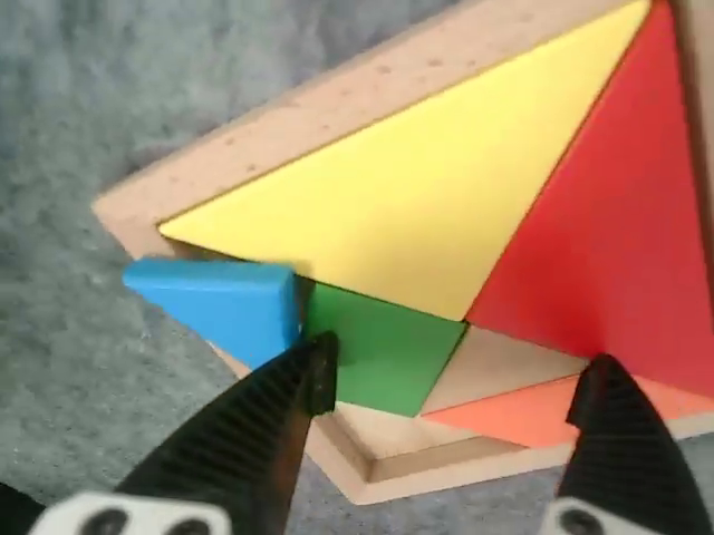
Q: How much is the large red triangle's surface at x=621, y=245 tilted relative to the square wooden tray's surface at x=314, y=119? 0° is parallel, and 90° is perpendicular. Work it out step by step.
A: Normal (right, down, forward): [-0.05, 0.63, -0.77]
Other normal: [-0.06, 0.62, -0.79]
Result: 1 degree
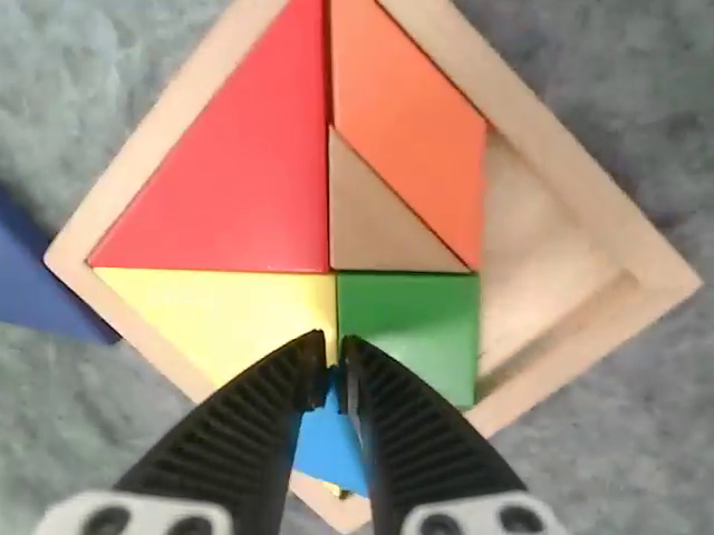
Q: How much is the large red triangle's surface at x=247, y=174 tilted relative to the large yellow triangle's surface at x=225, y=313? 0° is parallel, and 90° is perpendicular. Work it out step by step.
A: Normal (right, down, forward): [-0.15, 0.30, -0.94]
Other normal: [-0.17, 0.34, -0.93]
Result: 2 degrees
